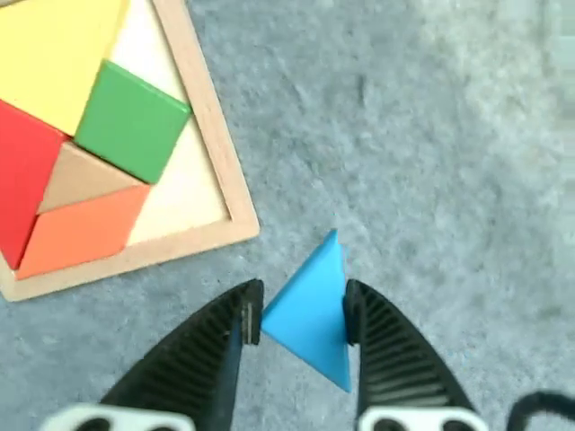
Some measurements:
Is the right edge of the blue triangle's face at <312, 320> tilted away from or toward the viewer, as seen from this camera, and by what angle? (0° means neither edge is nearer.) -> 7° away.
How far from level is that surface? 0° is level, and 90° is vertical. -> 24°.
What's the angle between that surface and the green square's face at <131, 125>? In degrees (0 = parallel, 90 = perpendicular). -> 25°.
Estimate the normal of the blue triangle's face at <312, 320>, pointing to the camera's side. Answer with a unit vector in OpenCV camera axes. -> x=0.06, y=-0.13, z=-0.99
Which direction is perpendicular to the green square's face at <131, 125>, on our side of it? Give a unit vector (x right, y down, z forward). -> x=0.03, y=0.31, z=-0.95
